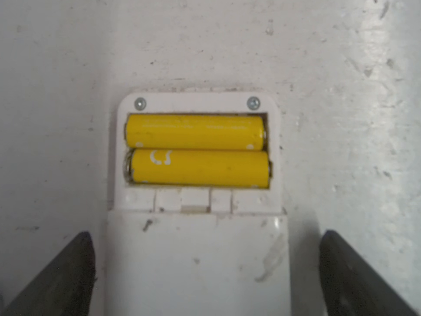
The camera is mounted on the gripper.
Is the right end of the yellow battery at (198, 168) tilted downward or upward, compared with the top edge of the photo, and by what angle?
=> down by 2°
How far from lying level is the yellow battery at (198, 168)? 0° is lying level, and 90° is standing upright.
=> 1°
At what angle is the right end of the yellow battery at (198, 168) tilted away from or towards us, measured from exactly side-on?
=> towards by 5°
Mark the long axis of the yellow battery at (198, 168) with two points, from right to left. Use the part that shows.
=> (269, 171) and (128, 166)
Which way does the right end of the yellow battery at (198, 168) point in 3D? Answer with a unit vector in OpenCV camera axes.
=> [1.00, 0.02, -0.05]
